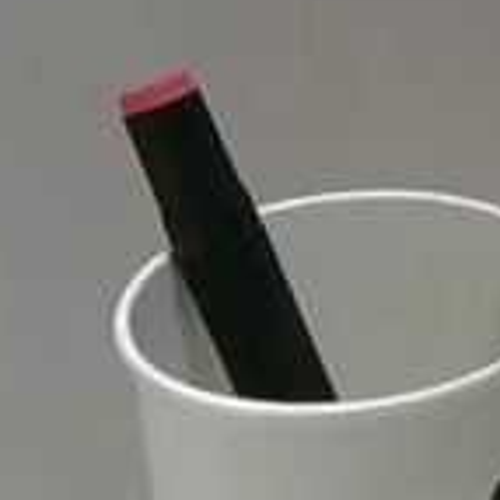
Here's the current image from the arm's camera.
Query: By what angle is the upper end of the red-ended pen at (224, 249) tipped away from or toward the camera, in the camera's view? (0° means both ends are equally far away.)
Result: 9° toward.
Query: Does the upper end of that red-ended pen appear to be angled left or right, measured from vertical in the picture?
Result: Left.
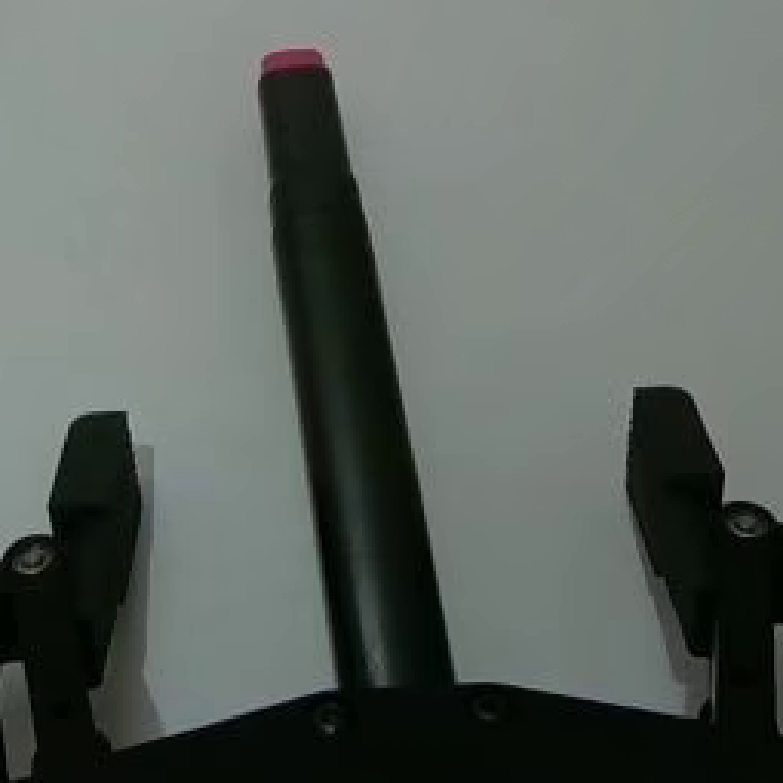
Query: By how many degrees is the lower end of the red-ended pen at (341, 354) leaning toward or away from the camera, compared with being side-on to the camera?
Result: 25° toward.
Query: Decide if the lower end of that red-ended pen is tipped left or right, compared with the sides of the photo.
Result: Right.
